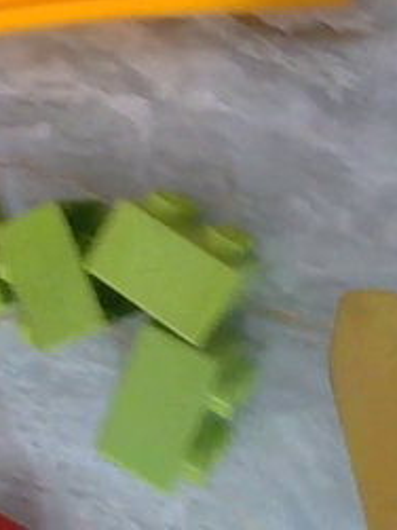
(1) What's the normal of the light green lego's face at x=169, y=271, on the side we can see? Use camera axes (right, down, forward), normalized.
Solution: [-0.19, 0.06, -0.98]
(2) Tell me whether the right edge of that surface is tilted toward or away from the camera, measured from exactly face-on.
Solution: Toward.
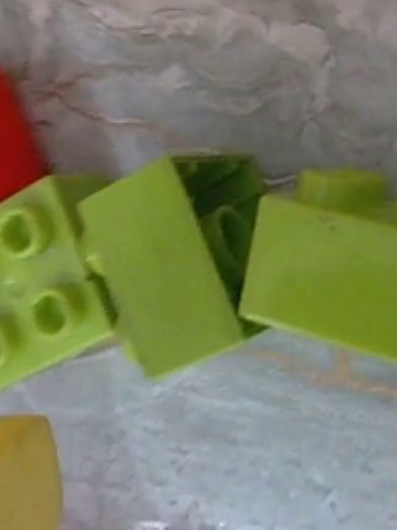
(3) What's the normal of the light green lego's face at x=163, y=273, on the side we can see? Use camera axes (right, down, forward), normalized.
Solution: [-0.46, 0.12, -0.88]
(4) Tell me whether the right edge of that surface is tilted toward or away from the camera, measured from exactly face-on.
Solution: Toward.
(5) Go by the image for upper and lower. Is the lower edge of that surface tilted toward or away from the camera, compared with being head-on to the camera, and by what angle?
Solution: Away by 8 degrees.
